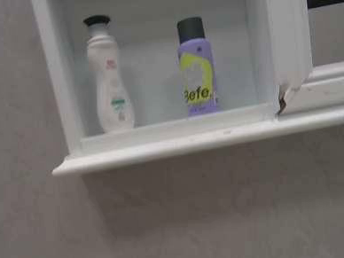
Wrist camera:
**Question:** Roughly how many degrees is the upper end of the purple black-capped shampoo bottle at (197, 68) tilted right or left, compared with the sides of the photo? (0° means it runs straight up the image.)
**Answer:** 7 degrees left

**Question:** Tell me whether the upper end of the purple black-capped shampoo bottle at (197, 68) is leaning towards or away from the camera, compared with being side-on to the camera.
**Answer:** Away from the camera

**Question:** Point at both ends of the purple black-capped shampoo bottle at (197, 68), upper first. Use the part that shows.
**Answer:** (191, 17) and (203, 114)

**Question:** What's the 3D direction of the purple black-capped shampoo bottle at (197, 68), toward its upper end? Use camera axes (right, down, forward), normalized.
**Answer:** x=-0.14, y=-0.99, z=0.09

